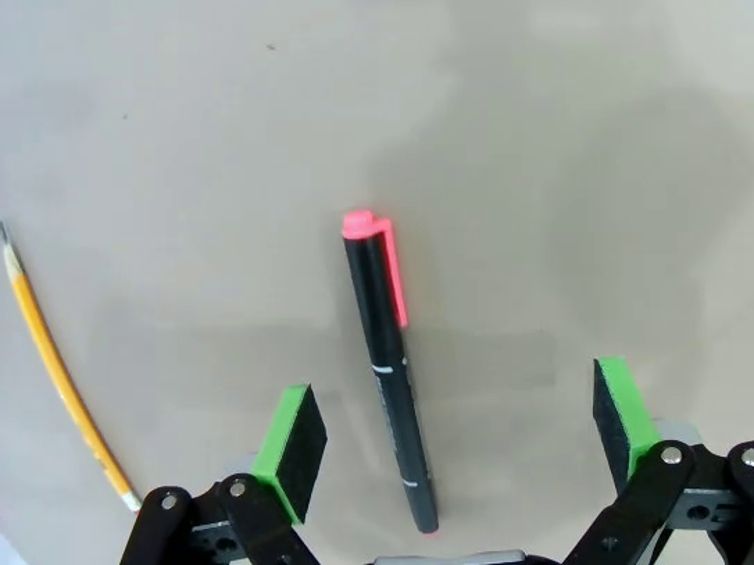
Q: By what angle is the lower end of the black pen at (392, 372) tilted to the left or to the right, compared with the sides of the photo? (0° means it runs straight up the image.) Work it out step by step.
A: Ends: lower (426, 533); upper (365, 209)
Result: 11° to the right
